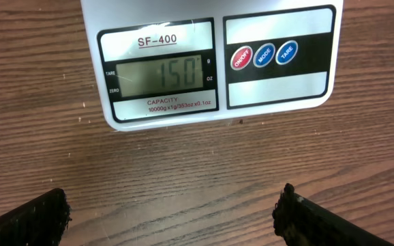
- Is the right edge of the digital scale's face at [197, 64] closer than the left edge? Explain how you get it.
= Normal (right, down, forward): (0.15, 0.30, -0.94)
Result: no
